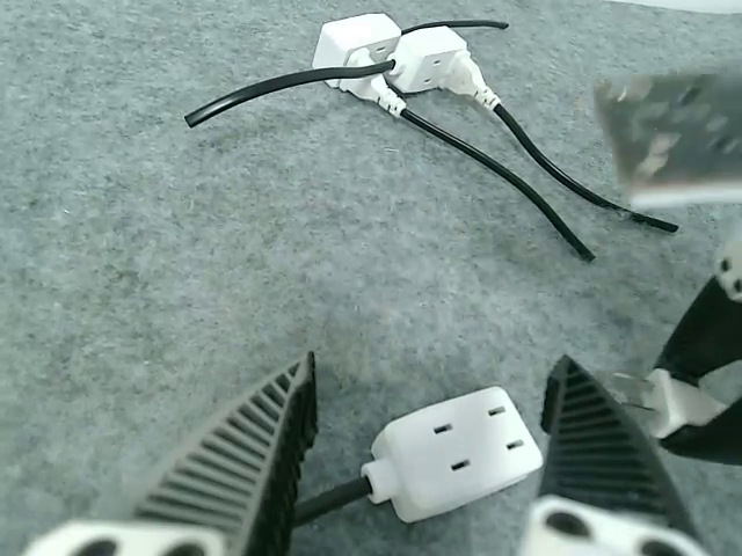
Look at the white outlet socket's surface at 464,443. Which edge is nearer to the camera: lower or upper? The lower edge
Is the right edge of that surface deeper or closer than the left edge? Deeper
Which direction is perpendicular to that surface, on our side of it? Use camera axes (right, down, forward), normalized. [0.25, -0.59, -0.77]
